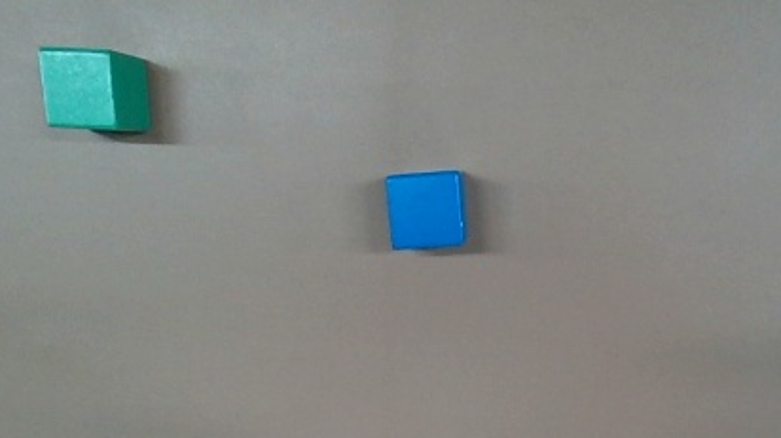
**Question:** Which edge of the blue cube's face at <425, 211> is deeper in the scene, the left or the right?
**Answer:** Left

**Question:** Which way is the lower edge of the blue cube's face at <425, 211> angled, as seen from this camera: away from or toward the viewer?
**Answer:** Away

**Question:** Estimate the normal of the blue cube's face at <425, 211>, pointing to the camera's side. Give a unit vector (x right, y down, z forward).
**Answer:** x=-0.22, y=0.17, z=-0.96

